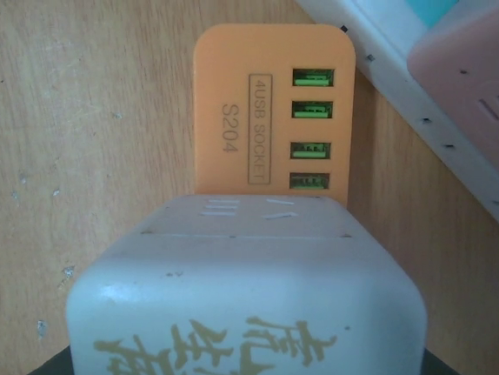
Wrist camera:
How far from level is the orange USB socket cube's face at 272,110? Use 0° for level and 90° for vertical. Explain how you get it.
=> Normal (right, down, forward): [0.01, 0.15, -0.99]
Up: [0.00, 0.14, -0.99]
Result: 1 degree.
